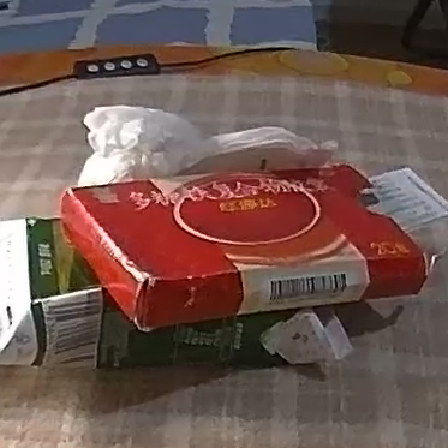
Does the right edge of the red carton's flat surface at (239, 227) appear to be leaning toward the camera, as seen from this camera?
Nope.

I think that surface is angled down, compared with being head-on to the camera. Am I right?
Nope.

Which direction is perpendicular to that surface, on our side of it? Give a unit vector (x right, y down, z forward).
(0.18, -0.86, -0.48)

